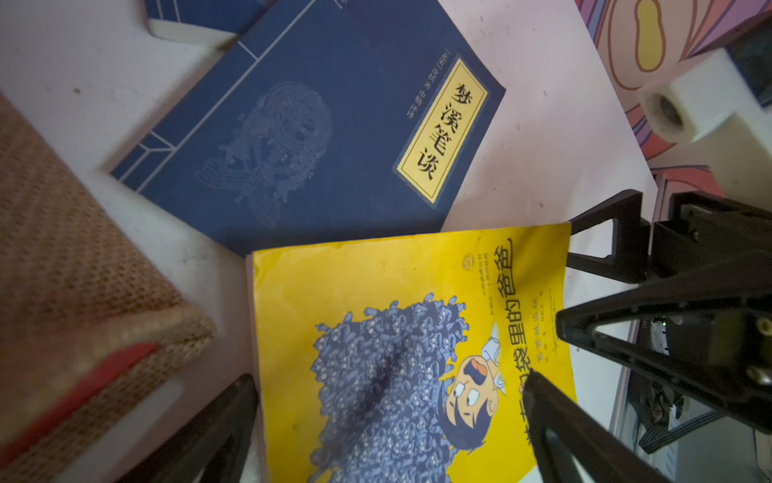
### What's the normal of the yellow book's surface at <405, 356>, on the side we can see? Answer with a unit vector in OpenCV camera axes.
x=0.52, y=-0.04, z=-0.86

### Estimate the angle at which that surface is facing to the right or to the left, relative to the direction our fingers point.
35° right

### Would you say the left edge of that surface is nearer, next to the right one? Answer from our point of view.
yes

